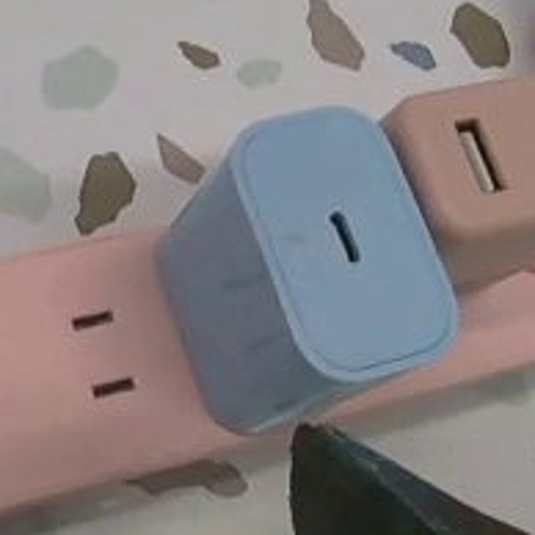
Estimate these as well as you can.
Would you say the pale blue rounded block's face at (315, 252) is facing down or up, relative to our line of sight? up
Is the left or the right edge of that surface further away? the right edge
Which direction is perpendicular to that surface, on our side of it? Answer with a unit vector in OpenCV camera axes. (0.32, -0.29, -0.90)
